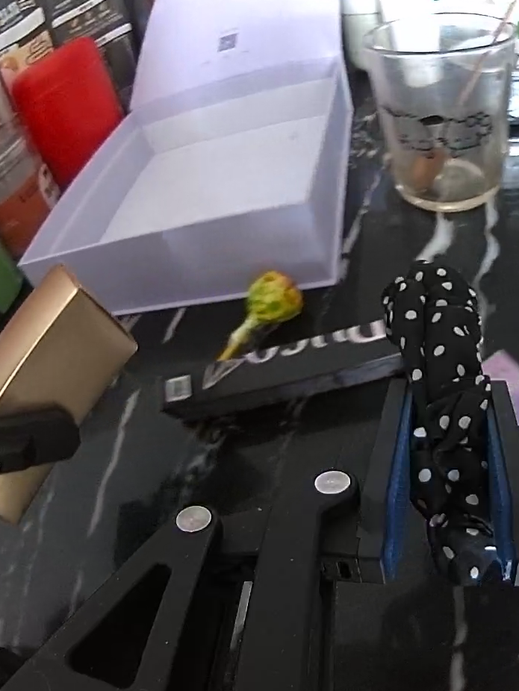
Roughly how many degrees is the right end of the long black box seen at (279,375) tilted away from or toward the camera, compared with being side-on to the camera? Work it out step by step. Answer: Ends: right (395,339); left (162,407)
Axis, left to right (right, down, forward): (0.92, -0.28, -0.29)
Result: Toward the camera by 17 deg.
